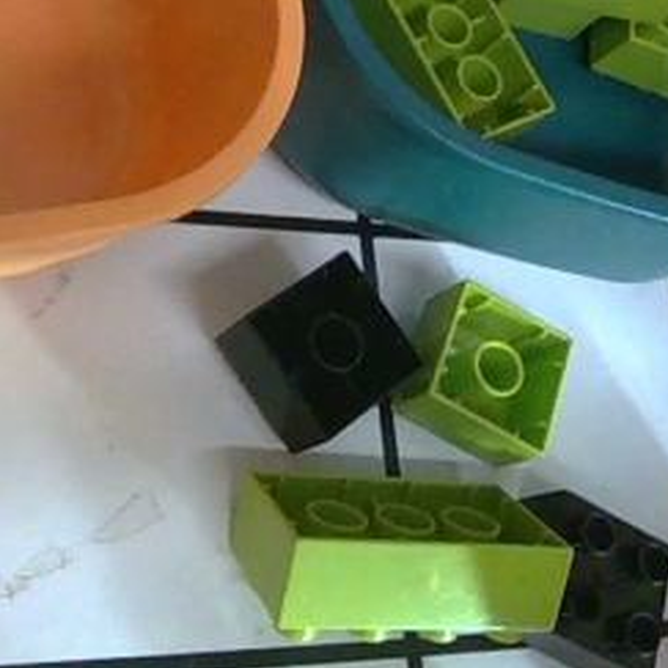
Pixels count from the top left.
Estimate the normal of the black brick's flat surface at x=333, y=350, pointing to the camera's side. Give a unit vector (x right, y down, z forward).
x=0.40, y=-0.28, z=-0.87
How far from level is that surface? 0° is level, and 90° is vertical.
3°
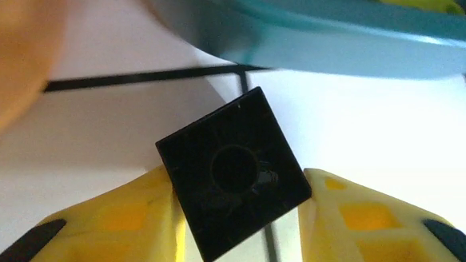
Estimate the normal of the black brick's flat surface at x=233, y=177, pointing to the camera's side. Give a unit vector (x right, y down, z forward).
x=0.06, y=-0.05, z=-1.00
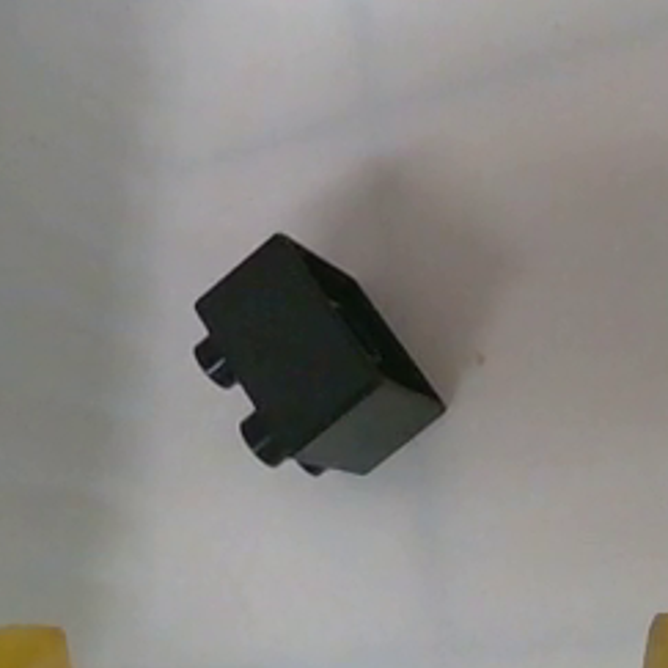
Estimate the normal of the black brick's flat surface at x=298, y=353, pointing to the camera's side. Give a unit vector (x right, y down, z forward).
x=-0.36, y=-0.20, z=-0.91
